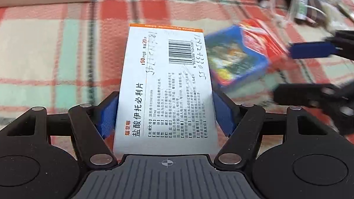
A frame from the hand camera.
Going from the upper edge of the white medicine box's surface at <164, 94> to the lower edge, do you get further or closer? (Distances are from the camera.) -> Closer.
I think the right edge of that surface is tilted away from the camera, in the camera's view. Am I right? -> Yes.
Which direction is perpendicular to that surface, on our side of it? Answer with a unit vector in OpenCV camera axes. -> x=0.16, y=-0.49, z=-0.86
